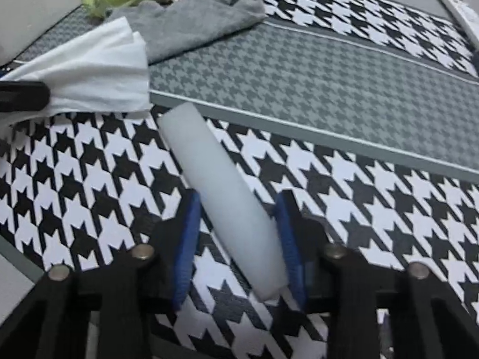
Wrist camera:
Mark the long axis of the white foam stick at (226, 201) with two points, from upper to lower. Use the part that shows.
(174, 108) and (282, 290)
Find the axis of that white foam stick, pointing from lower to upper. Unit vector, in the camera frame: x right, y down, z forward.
(-0.49, -0.77, 0.42)
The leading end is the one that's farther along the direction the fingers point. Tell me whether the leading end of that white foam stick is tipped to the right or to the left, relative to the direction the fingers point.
left
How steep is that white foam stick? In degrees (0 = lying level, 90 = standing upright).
0°
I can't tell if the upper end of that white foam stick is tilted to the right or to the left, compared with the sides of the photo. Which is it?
left
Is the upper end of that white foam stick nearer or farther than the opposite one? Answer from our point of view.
farther
